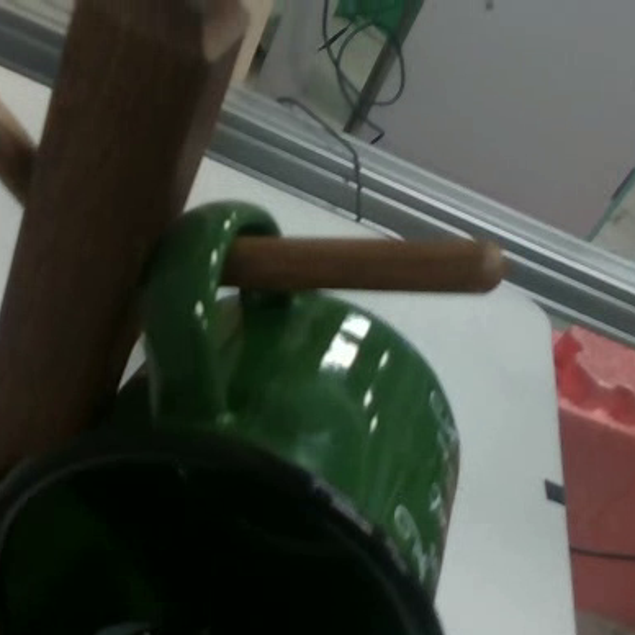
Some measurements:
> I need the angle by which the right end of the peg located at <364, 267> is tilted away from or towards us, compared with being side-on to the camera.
Towards us by 17°.
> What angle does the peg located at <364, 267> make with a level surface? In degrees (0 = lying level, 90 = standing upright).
32°.
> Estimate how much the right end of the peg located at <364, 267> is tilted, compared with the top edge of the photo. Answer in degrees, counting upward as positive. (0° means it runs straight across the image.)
0
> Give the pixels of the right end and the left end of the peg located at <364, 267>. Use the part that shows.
<506, 267> and <226, 267>
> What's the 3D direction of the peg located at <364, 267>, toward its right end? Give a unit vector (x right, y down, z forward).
[0.94, 0.02, -0.33]
